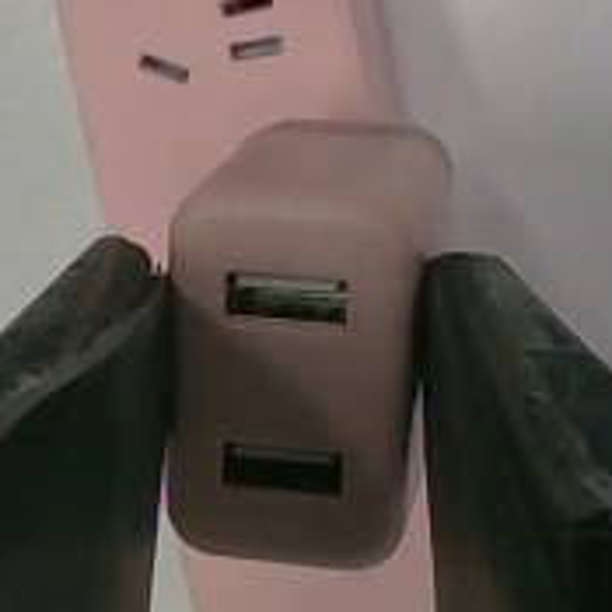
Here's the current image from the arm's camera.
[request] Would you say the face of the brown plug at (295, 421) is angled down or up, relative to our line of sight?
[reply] Down
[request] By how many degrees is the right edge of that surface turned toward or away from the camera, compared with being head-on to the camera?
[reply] Toward the camera by 7 degrees
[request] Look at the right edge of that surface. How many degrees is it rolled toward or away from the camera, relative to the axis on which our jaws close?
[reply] Toward the camera by 6 degrees
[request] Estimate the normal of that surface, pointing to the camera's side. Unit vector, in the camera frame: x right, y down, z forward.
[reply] [-0.11, 0.28, -0.95]
